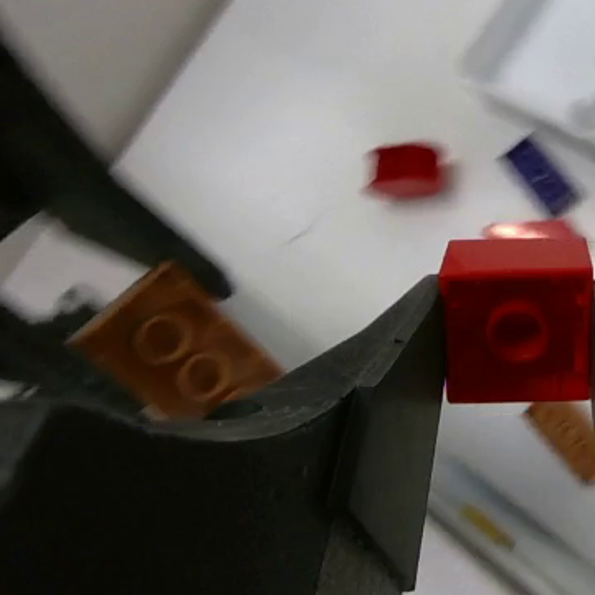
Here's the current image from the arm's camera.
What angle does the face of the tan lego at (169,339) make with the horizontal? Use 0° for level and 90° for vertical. 65 degrees
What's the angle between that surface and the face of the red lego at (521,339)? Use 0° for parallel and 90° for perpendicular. 52 degrees
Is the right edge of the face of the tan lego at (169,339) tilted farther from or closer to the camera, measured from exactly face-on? Farther
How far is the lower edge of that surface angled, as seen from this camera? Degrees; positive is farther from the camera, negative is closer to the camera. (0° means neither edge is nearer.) 3
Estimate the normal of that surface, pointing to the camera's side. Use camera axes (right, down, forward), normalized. [0.42, -0.01, -0.91]
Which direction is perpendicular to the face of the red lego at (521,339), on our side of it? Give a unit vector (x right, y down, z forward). [-0.32, 0.46, -0.83]
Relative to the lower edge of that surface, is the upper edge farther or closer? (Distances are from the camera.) Closer
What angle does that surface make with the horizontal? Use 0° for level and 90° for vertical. 43 degrees
